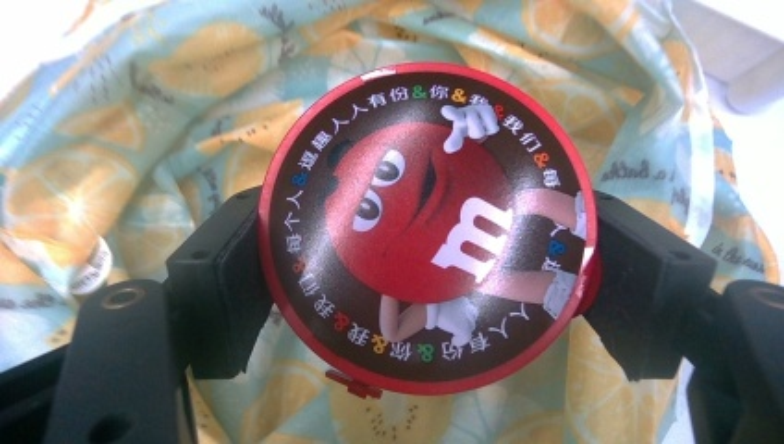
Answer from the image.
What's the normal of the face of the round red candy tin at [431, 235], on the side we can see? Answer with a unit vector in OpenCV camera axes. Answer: [-0.07, -0.10, -0.99]
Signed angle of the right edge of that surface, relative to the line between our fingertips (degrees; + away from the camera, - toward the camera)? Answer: -4
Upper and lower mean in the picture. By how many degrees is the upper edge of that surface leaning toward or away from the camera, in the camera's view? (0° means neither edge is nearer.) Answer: away by 4°
